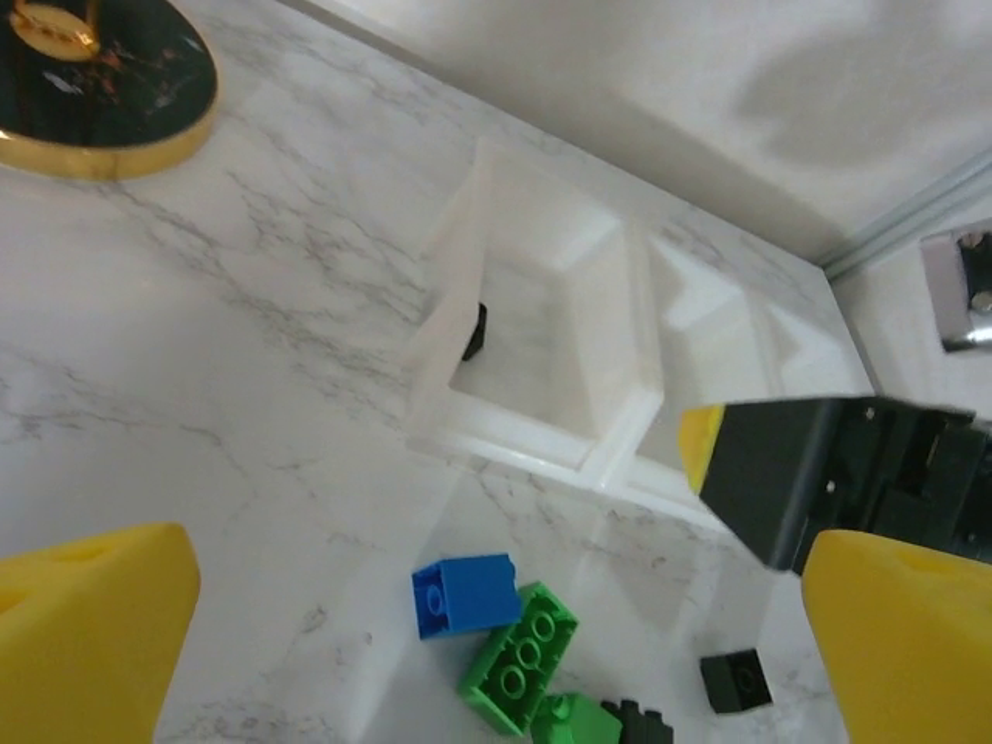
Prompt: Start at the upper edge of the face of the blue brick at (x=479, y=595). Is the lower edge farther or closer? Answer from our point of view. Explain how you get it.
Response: Normal (right, down, forward): [0.53, -0.44, -0.72]
Result: Closer

